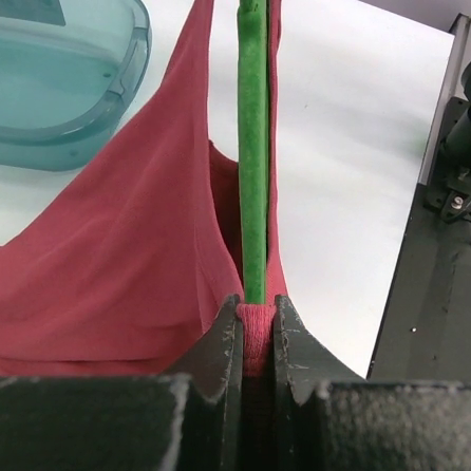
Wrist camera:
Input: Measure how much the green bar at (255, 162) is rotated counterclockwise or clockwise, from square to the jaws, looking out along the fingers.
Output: 0°
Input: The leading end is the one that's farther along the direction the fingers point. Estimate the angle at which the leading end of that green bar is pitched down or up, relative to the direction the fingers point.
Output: 48° up
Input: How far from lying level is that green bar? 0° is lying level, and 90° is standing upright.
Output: 36°
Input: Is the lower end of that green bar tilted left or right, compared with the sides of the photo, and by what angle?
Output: 0°
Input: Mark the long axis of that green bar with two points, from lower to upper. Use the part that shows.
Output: (256, 303) and (254, 0)
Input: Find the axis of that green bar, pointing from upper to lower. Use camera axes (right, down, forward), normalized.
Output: [0.01, 0.99, 0.10]
